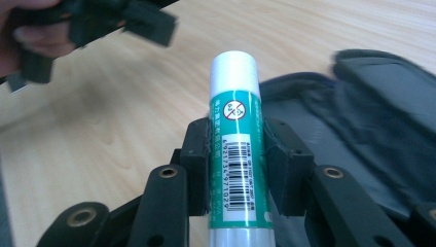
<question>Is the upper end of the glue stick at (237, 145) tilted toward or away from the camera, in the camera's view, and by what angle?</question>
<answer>Away from the camera by 29°.</answer>
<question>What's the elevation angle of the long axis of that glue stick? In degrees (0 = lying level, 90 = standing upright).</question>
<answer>9°.</answer>
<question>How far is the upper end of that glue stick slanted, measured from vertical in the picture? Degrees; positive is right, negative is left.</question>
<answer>-3</answer>
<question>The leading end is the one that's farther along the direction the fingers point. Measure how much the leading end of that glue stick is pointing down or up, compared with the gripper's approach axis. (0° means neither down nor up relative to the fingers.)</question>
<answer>Up by 43°.</answer>
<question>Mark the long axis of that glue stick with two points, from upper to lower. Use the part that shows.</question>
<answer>(232, 51) and (242, 246)</answer>
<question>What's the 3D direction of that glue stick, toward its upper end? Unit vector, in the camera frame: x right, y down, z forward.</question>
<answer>x=0.00, y=-0.87, z=0.49</answer>
